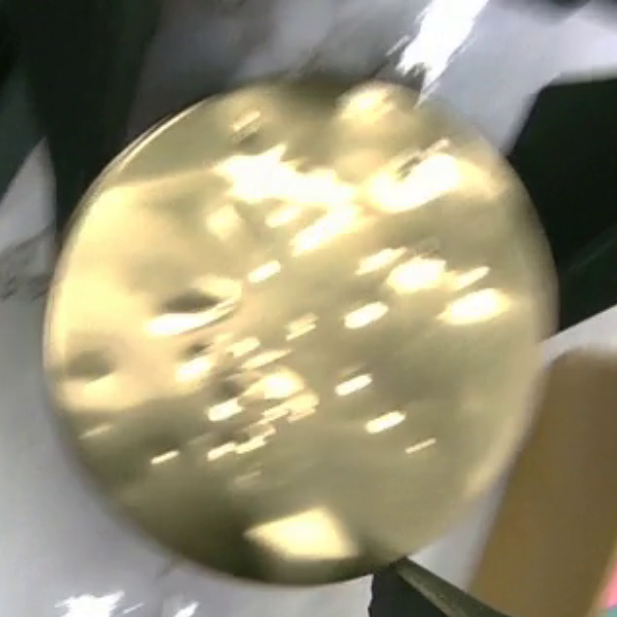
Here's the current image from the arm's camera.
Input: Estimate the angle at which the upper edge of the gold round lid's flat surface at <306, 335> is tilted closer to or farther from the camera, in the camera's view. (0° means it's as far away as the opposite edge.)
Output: 2° closer to the camera
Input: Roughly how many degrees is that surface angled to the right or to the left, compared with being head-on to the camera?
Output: 14° to the right
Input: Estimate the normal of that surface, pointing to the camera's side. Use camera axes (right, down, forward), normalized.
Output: x=0.24, y=0.00, z=-0.97
